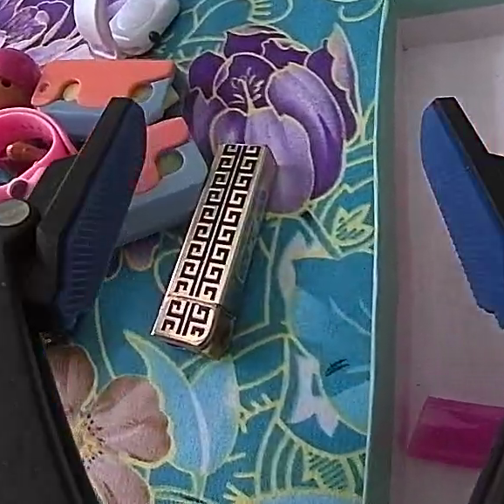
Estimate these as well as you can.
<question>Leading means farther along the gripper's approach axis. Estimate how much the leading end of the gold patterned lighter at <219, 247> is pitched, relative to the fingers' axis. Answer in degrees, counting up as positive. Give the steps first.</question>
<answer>Ends: upper <251, 142>; lower <187, 350>
Axis, lower to upper (right, down, forward): [0.24, -0.92, 0.31]
Fingers: [0.04, -0.71, 0.70]
Result: 26</answer>
